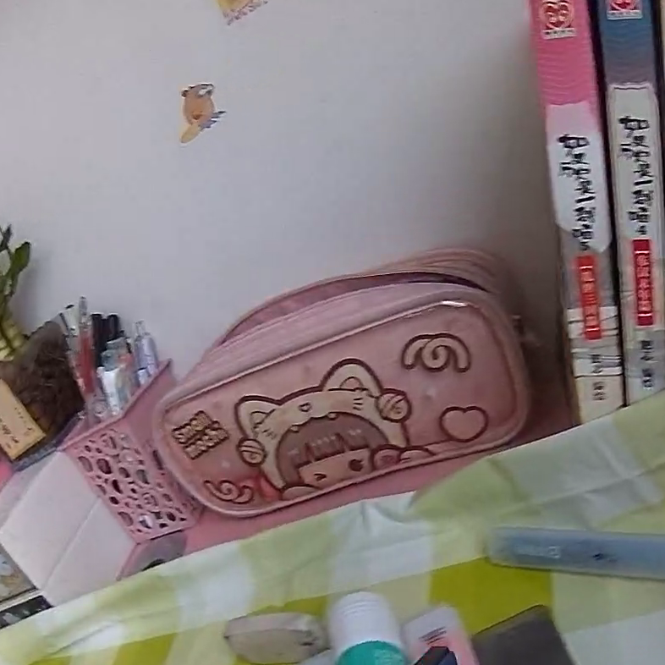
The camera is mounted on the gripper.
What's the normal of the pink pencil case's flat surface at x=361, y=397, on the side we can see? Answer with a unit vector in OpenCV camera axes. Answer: x=-0.20, y=0.33, z=-0.92
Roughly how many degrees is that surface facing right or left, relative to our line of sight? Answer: left by 10°
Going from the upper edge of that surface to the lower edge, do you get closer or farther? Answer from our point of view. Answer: farther
